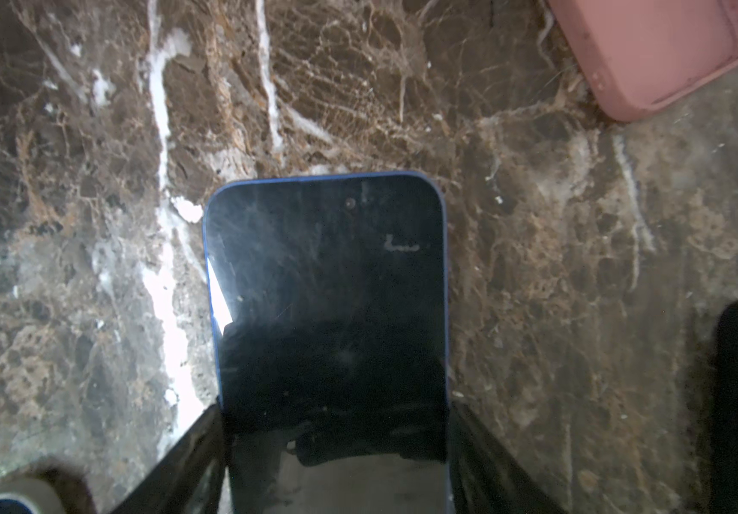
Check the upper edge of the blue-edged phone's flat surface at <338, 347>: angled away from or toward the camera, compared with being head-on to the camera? Toward
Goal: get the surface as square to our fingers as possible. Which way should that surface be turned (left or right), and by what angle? Turn it 1° left
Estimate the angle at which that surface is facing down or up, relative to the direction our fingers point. 21° up
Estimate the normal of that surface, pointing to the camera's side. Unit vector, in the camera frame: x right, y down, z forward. x=0.13, y=0.10, z=-0.99
